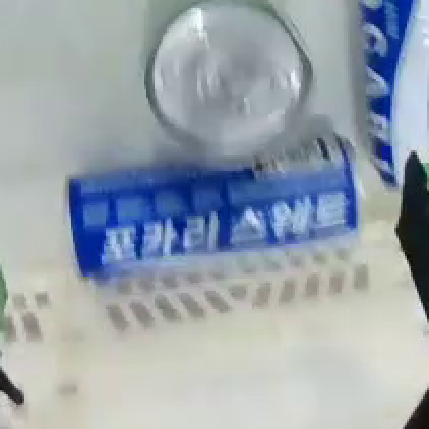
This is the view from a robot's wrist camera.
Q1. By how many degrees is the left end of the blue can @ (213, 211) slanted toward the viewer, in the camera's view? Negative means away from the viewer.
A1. 2

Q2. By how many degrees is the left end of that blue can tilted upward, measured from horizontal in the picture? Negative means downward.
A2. -8

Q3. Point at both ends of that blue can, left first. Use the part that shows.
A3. (71, 228) and (356, 189)

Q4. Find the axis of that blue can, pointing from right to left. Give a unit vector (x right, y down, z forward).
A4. x=-0.99, y=0.13, z=-0.03

